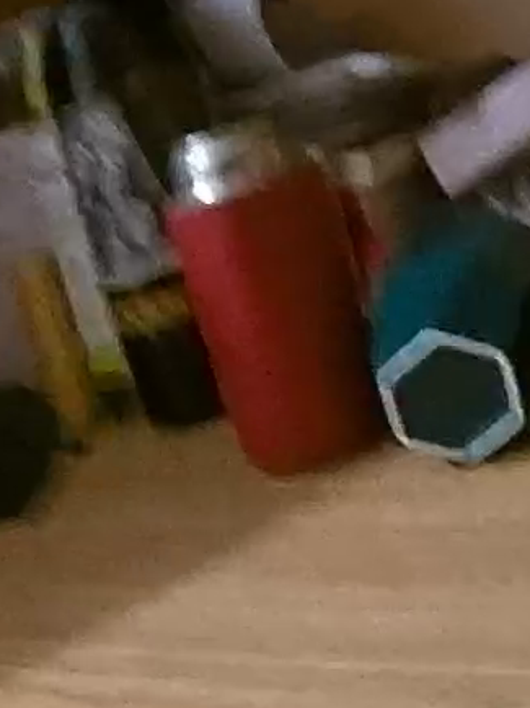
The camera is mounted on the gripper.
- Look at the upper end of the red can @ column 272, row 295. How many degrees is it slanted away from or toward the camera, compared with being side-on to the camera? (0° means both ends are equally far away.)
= toward by 8 deg
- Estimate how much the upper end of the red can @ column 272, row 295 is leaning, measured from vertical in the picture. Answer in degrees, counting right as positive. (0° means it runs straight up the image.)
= -15
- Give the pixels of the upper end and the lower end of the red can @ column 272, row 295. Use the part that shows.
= column 229, row 122 and column 322, row 467
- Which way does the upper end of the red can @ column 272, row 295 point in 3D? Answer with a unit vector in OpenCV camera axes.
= x=-0.29, y=-0.94, z=-0.18
